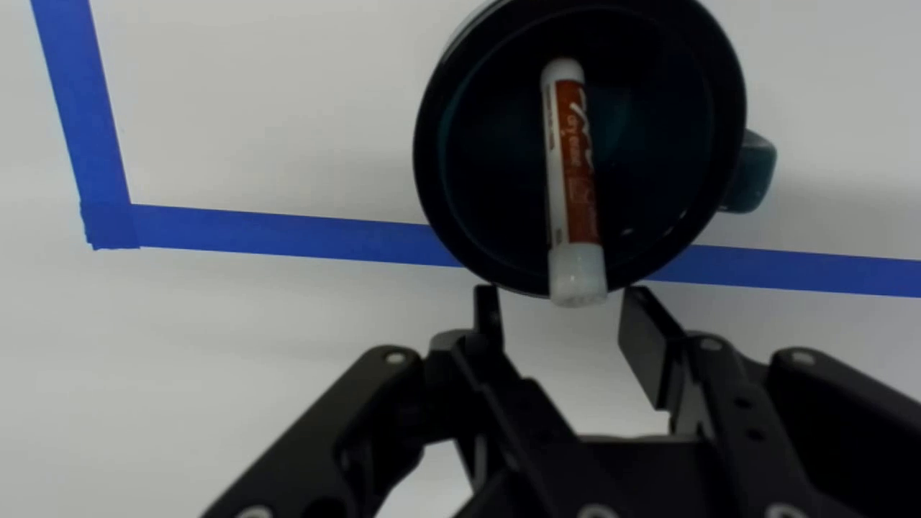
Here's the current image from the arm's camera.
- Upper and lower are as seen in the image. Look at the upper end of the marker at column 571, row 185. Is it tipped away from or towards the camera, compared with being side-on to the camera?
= away from the camera
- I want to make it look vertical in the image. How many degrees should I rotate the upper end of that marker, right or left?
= turn it right by 5 deg
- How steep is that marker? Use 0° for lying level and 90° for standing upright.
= 47 deg
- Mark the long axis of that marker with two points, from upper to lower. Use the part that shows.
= column 560, row 57 and column 582, row 306
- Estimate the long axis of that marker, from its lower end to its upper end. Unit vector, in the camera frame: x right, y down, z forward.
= [-0.01, -0.94, 0.34]
